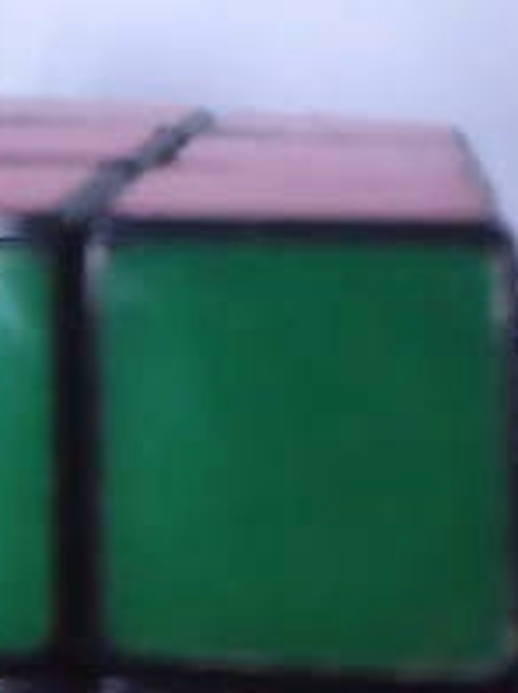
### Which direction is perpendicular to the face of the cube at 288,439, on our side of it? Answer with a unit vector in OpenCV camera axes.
(-0.08, 0.27, -0.96)

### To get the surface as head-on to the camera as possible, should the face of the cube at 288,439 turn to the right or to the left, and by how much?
Turn it right by 4 deg

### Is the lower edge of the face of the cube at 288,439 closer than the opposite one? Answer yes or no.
No

